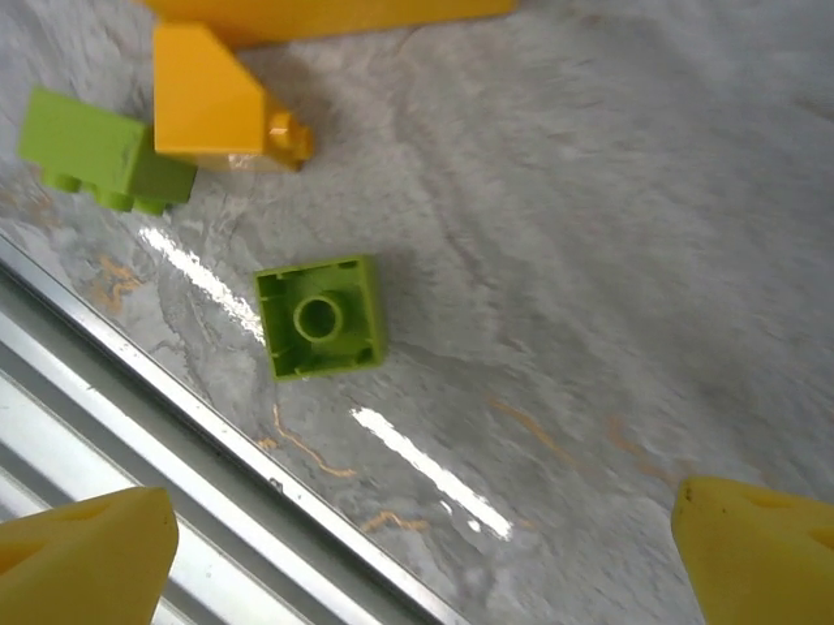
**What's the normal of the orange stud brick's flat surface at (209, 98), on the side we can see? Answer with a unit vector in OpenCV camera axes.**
(-0.05, 0.10, -0.99)

